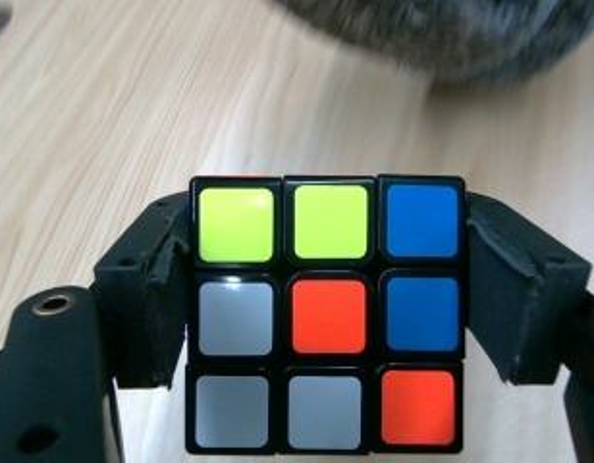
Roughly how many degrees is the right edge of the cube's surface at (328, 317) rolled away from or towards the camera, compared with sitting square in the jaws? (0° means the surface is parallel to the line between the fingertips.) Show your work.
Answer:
Normal (right, down, forward): x=-0.02, y=-0.06, z=-1.00
Line between the fingertips: x=1.00, y=0.00, z=0.00
Result: Towards by 1°
